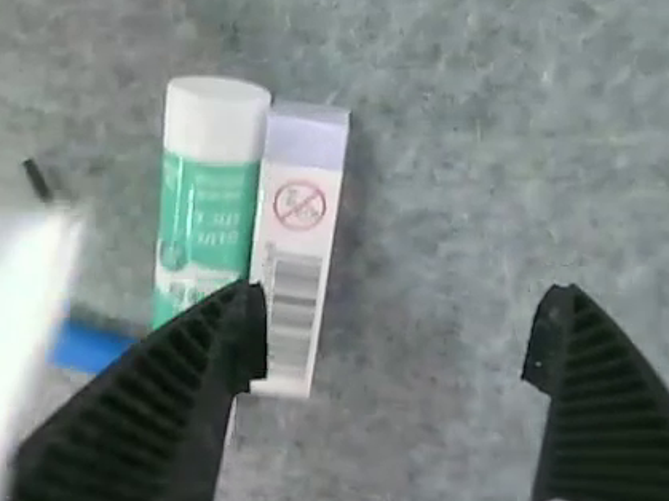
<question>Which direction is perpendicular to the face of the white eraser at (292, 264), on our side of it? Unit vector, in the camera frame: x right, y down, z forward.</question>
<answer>(-0.09, 0.39, -0.91)</answer>
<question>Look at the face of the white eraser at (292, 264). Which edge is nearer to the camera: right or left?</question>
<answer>the right edge</answer>
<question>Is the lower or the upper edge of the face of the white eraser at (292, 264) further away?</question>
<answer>the lower edge</answer>
